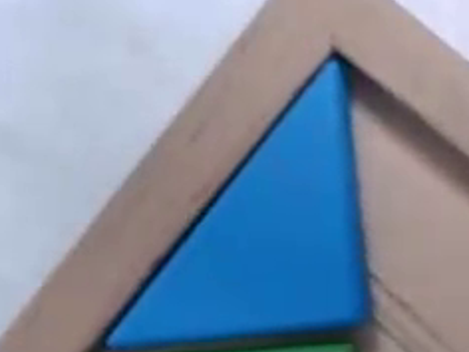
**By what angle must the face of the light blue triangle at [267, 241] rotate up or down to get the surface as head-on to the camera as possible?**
turn it down by 1 degree

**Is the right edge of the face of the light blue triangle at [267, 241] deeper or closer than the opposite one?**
closer

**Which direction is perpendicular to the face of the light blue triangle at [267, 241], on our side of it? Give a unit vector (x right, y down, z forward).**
[-0.32, -0.09, -0.94]

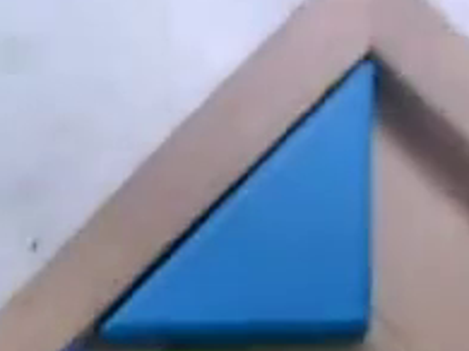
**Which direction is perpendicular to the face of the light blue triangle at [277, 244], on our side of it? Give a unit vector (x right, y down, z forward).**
[0.02, -0.41, -0.91]

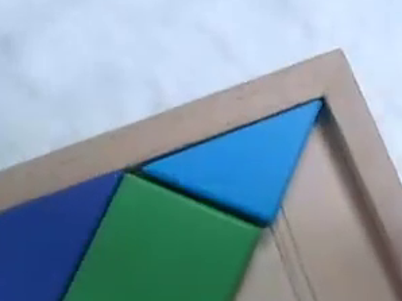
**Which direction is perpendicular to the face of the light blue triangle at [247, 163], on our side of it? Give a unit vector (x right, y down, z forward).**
[-0.04, -0.31, -0.95]

